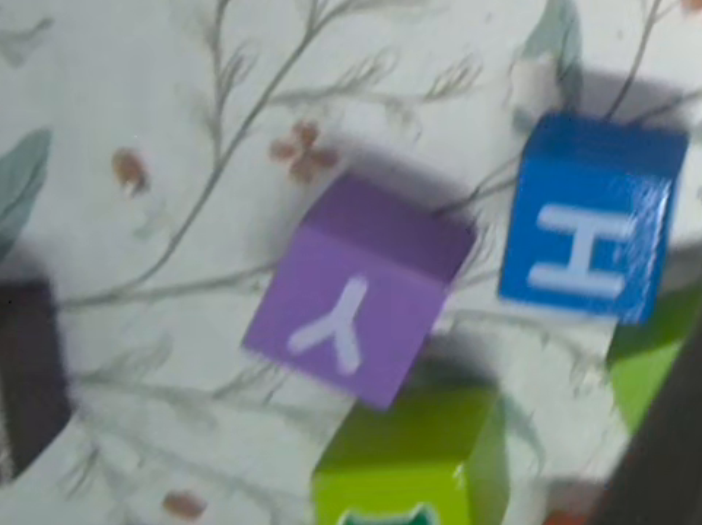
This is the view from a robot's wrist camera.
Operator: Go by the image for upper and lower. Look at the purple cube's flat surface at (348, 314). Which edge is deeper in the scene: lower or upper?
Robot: lower
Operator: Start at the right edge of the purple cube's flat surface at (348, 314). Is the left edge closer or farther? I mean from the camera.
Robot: farther
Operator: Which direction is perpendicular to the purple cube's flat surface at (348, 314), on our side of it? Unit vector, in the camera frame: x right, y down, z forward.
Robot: x=-0.41, y=0.51, z=-0.76
